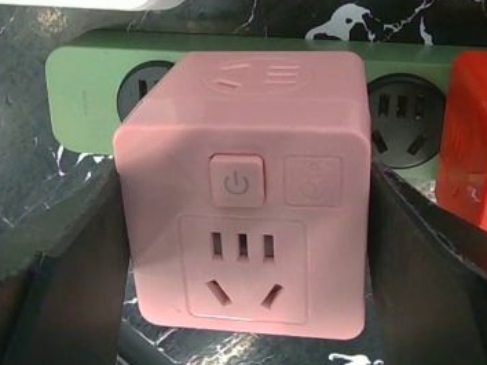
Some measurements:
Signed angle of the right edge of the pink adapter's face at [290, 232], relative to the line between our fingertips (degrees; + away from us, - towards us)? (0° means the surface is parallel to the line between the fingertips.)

-7

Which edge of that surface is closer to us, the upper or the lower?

upper

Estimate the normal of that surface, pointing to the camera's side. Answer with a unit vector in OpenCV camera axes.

x=-0.14, y=0.48, z=-0.87

